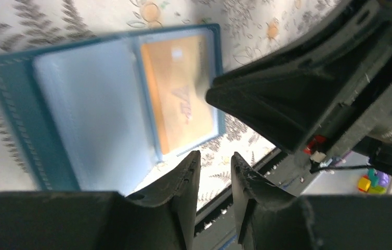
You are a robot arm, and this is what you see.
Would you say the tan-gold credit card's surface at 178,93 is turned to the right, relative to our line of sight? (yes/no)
yes

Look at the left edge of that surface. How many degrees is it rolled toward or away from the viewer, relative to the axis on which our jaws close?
41° toward the viewer

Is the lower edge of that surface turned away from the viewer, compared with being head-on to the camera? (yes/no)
yes

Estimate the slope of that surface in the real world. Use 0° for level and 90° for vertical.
3°

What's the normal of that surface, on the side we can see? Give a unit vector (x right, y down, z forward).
x=0.58, y=0.27, z=-0.77

